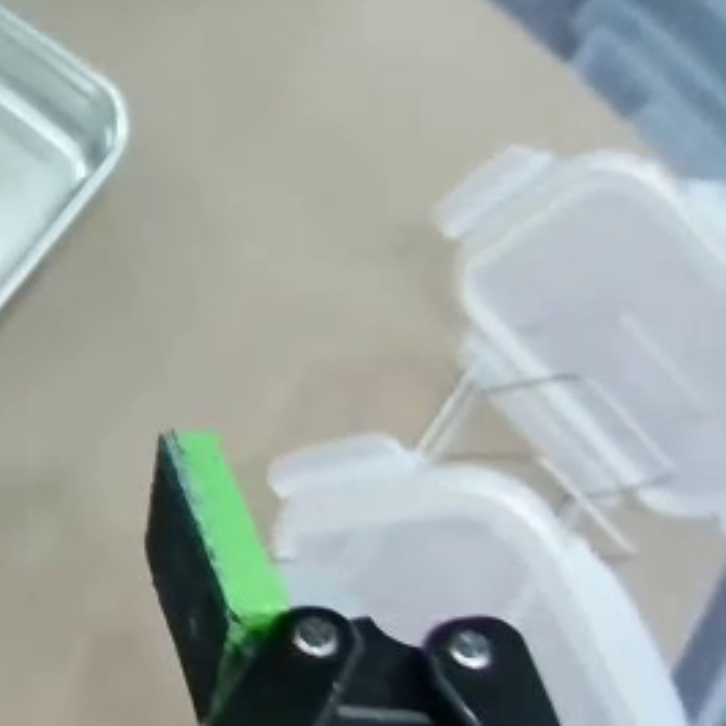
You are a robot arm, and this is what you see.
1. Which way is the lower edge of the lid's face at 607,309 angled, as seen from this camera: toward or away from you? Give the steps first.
Normal (right, down, forward): x=-0.48, y=0.72, z=-0.51
Result: away
